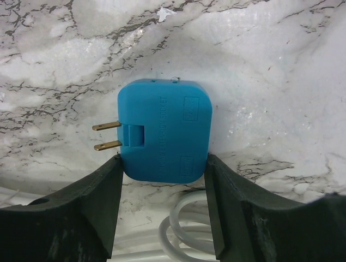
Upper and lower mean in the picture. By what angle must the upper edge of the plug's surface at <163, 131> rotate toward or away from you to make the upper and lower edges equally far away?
turn it away from me by 19°
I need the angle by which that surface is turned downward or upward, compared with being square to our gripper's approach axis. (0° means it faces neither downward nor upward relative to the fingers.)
upward by 31°
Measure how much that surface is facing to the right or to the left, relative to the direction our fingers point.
to the left by 4°
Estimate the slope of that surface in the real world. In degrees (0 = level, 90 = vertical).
3°
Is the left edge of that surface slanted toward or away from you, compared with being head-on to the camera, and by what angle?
away from me by 7°
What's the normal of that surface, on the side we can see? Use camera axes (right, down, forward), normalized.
[-0.07, 0.32, -0.94]
